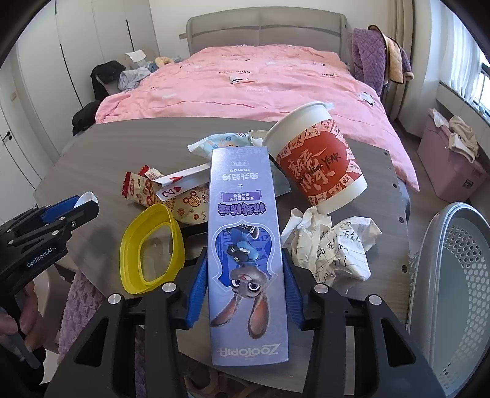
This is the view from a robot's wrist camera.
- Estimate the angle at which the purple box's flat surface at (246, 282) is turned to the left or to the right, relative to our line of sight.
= 0 degrees
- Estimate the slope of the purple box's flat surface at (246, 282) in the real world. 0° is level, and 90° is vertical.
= 10 degrees
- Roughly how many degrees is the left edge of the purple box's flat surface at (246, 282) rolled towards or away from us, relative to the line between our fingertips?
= away from us by 1 degree
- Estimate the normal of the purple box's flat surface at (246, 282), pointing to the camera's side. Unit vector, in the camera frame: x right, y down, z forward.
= [-0.01, -0.50, -0.87]
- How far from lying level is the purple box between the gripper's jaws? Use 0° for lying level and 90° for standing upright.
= 10 degrees
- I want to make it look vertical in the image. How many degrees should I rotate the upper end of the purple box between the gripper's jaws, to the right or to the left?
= turn it to the right by 3 degrees
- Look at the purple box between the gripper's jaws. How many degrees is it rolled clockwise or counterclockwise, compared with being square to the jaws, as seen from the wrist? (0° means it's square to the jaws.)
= counterclockwise by 4 degrees
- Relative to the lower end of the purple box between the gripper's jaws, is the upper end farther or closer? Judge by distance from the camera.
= farther
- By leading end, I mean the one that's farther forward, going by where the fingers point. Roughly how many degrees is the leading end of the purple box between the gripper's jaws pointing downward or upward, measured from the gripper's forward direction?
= upward by 48 degrees
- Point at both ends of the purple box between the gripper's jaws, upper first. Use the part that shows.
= (240, 146) and (251, 365)
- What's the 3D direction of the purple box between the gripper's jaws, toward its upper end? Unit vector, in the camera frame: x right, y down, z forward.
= [-0.05, -0.87, 0.49]
